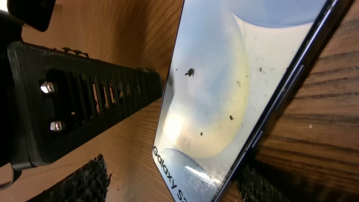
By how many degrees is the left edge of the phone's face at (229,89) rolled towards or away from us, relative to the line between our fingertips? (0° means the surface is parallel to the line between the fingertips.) 51 degrees away from us
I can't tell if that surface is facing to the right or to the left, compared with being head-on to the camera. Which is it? to the left
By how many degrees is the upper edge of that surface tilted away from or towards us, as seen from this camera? 7 degrees towards us
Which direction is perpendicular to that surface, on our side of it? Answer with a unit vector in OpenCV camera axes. x=-0.77, y=0.15, z=-0.62
